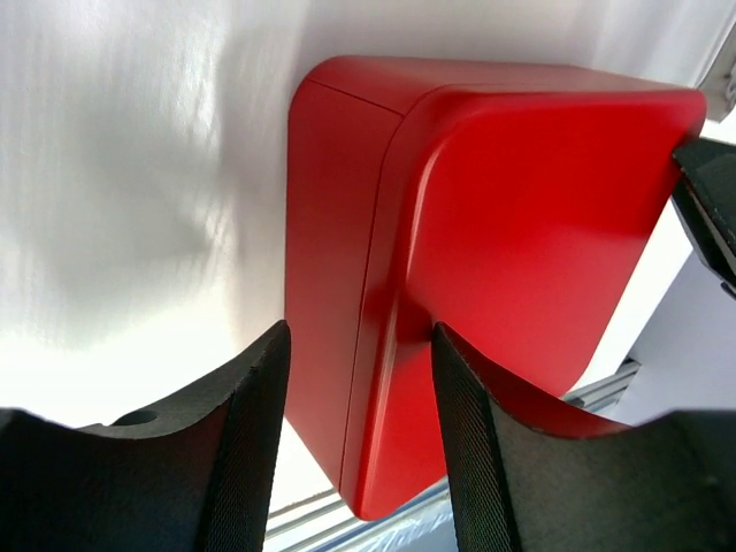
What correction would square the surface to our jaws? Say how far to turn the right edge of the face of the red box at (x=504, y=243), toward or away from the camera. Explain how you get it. Normal (right, down, forward): [0.60, 0.44, -0.67]
Line between the fingertips: [1.00, 0.00, 0.01]
Result: Turn it toward the camera by 36°
